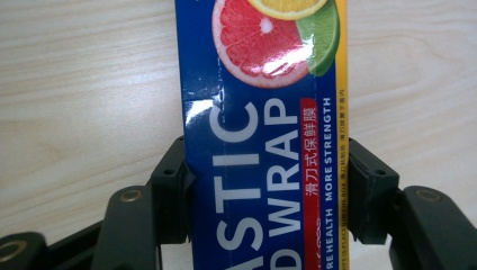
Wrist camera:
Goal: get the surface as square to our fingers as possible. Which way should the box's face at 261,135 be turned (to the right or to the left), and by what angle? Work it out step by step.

Normal (right, down, forward): x=-0.02, y=0.07, z=-1.00
Fingers: x=0.00, y=-0.30, z=0.95
Result: Turn it right by 1°.

